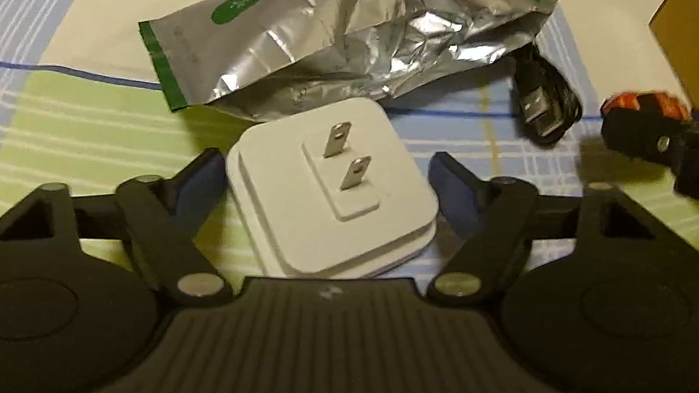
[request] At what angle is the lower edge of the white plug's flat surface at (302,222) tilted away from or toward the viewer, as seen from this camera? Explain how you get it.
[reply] Normal (right, down, forward): [0.17, -0.35, -0.92]
Result: 17 degrees toward
